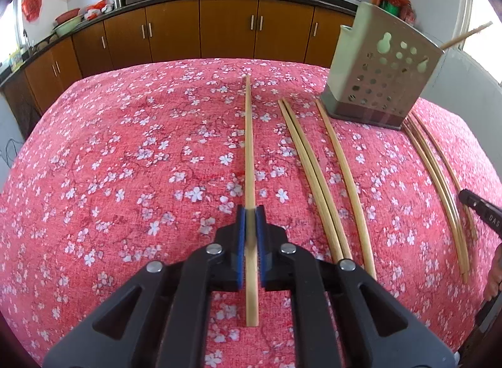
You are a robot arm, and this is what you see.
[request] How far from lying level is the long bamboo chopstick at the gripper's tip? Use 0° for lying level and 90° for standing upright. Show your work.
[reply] Ends: upper [247, 75]; lower [252, 326]
Axis, lower to upper (right, down, forward): (-0.02, -0.84, 0.55)
Up: (0.08, -0.53, -0.84)
Result: 1°
